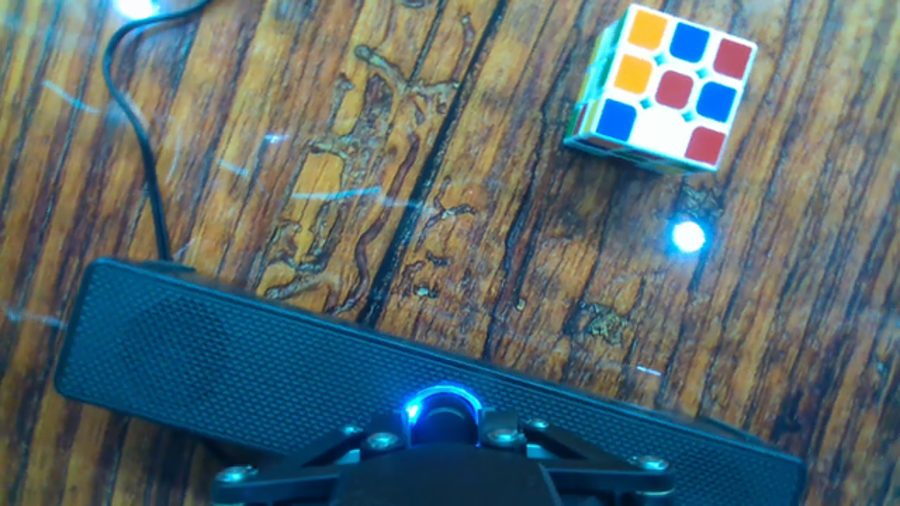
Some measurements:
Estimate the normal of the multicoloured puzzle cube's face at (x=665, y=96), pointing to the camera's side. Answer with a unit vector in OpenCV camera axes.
x=0.03, y=0.09, z=-1.00
